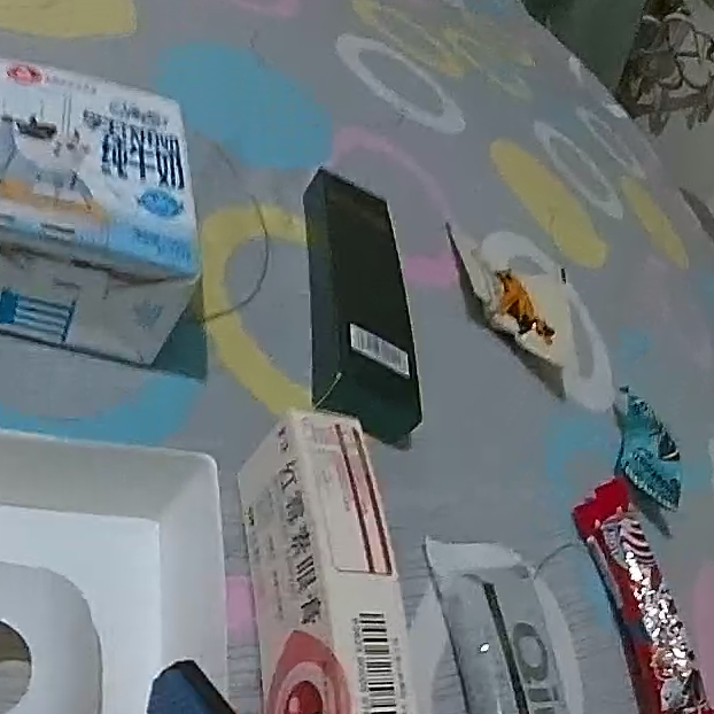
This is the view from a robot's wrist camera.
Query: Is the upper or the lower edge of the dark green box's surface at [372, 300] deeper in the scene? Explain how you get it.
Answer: Normal (right, down, forward): x=0.56, y=-0.58, z=-0.58
Result: the upper edge
